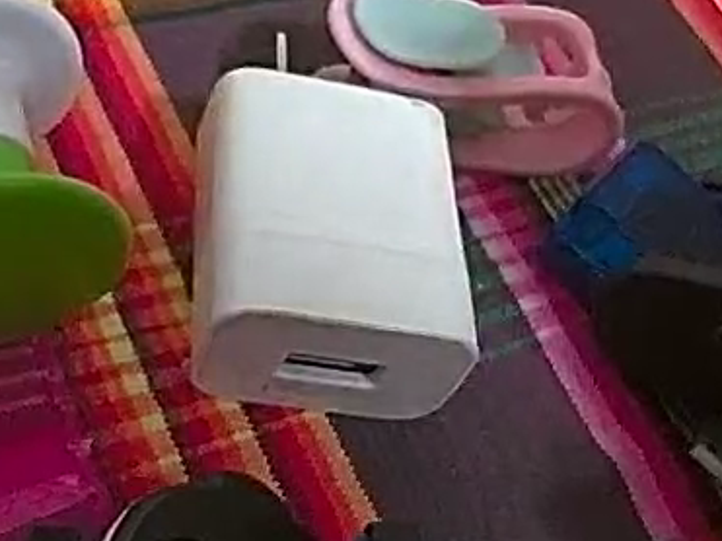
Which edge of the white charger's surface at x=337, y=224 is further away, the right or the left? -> The right edge.
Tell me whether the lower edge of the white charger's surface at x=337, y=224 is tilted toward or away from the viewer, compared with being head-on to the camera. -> Toward the viewer.
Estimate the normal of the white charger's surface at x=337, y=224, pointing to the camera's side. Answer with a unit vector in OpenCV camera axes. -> (0.34, -0.56, -0.75)
